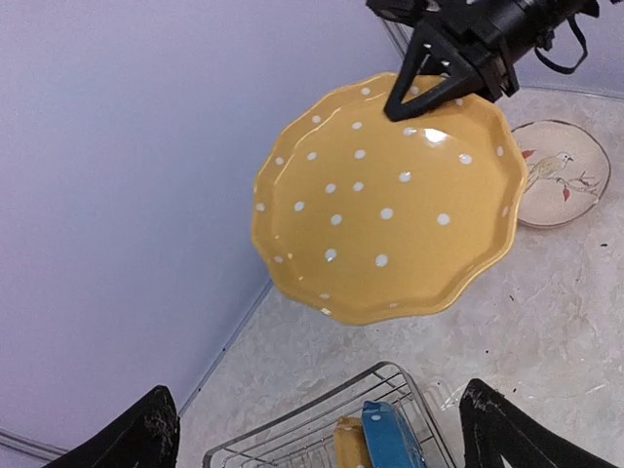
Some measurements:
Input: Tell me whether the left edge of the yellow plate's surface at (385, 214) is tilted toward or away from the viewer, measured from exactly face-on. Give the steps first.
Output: Normal (right, down, forward): x=-0.42, y=-0.38, z=-0.83
Result: Away.
